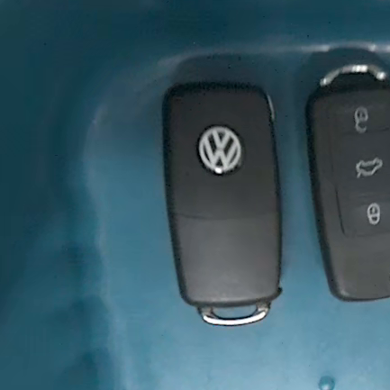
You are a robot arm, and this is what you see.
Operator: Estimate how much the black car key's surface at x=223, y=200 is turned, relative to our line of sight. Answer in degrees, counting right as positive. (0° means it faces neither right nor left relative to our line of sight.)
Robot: -5
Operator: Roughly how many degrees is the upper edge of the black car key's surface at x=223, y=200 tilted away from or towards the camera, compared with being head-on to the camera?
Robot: Towards by 4°
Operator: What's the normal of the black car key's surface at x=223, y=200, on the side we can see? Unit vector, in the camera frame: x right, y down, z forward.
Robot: [-0.13, 0.06, -0.99]
